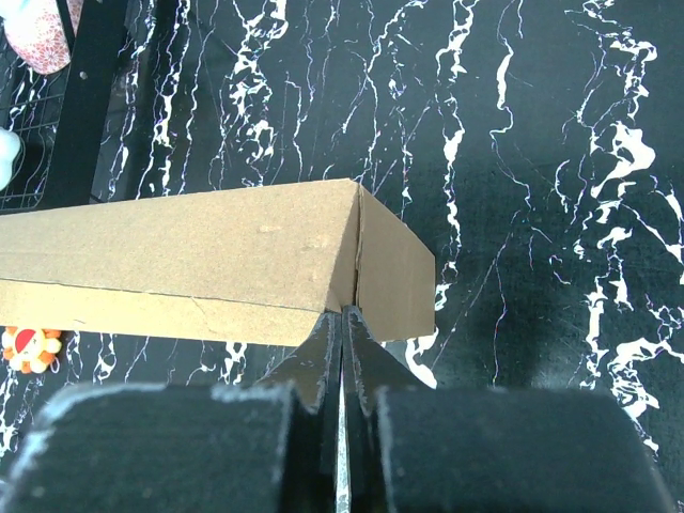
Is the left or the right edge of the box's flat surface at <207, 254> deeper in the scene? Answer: Left.
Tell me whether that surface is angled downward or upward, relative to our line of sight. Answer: Up.
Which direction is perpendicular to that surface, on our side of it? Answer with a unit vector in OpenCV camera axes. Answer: x=-0.26, y=-0.63, z=-0.73
